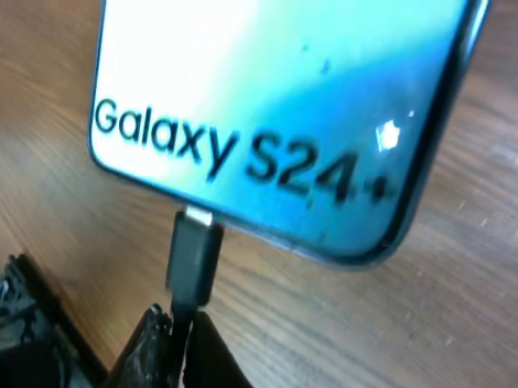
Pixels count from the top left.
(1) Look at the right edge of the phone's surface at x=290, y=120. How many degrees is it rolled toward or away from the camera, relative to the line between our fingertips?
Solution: Toward the camera by 35°.
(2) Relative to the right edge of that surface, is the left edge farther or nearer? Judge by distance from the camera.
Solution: Farther.
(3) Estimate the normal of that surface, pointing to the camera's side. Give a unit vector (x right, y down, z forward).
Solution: x=-0.39, y=0.06, z=-0.92
